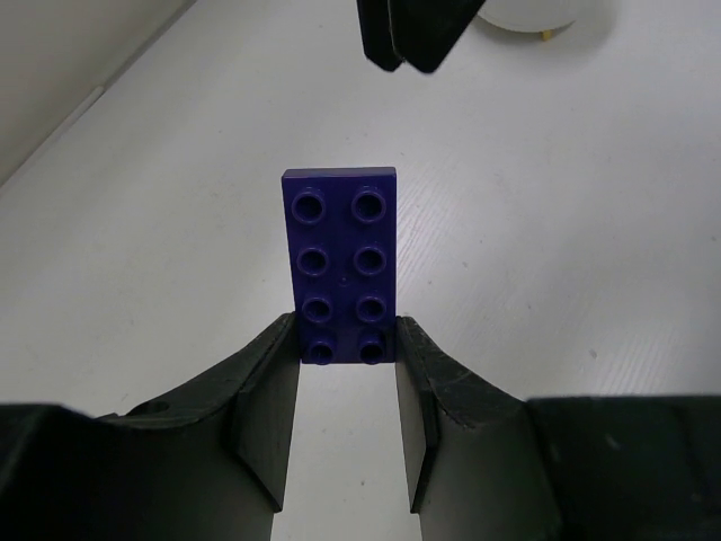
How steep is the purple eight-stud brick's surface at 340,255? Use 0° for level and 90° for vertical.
47 degrees.
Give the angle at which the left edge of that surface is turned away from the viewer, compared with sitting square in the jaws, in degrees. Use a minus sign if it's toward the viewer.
-3
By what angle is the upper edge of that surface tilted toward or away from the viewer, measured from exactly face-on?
Toward by 22 degrees.
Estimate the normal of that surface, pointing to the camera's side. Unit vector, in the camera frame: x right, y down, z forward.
(0.04, 0.41, -0.91)
